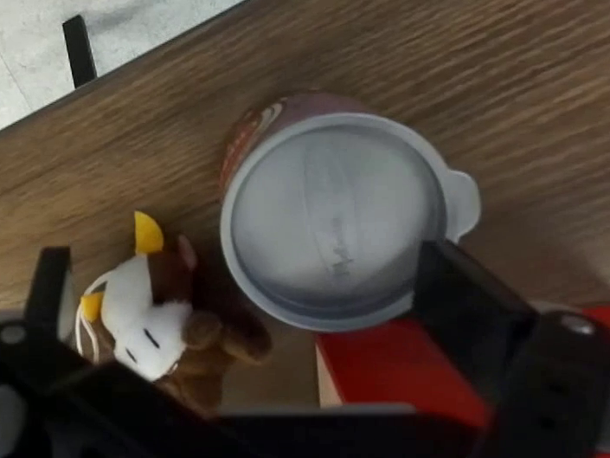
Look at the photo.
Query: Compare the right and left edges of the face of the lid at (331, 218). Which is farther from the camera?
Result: right
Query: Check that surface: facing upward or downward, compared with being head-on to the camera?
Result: down
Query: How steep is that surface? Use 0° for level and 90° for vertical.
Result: 5°
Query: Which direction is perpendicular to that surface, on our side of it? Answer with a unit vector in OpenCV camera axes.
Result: (0.12, 0.29, -0.95)
